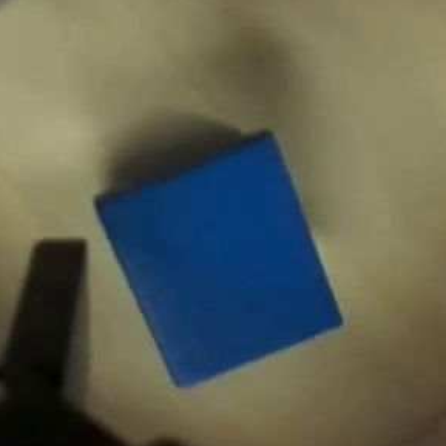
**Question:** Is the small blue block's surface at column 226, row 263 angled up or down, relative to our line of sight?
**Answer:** Down.

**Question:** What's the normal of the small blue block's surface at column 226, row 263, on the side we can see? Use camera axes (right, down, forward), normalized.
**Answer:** [0.15, 0.26, -0.95]

